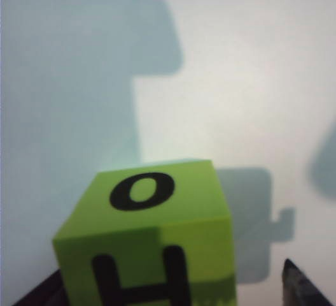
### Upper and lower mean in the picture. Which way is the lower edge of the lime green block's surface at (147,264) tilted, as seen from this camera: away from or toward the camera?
away

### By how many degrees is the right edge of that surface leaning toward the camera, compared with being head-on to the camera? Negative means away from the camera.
5

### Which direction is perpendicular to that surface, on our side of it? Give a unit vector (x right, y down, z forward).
x=-0.02, y=0.24, z=-0.97

